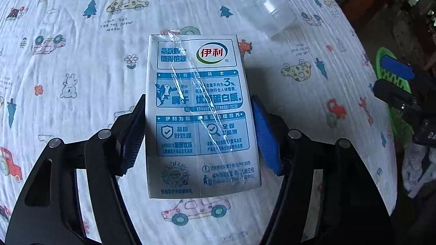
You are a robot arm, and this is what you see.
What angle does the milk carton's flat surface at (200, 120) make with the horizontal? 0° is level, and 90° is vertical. 3°
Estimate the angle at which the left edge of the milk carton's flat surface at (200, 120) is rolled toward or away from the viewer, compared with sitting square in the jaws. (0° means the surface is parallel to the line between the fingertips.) 5° toward
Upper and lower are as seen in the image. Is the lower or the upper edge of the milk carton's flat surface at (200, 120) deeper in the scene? Upper
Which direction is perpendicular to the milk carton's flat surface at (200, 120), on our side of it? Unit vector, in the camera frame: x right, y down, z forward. (0.20, -0.17, -0.97)
